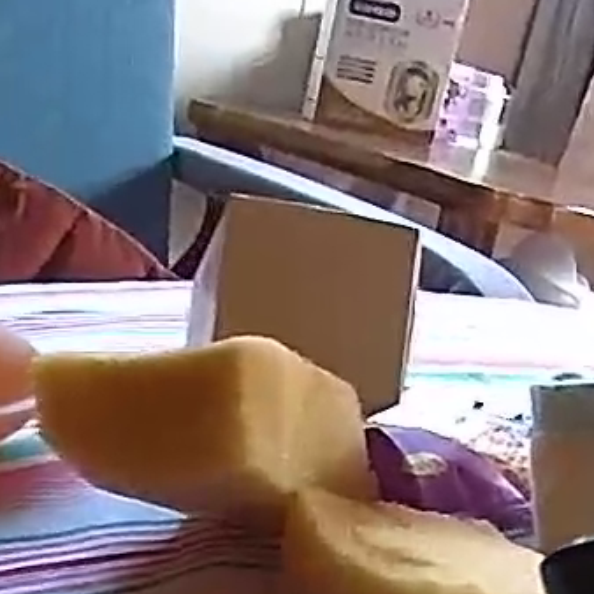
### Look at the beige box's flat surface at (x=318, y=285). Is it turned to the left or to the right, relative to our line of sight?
Right

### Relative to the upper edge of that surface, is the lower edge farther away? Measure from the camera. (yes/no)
No

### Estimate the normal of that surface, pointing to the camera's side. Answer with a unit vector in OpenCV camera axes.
(0.17, -0.21, -0.96)

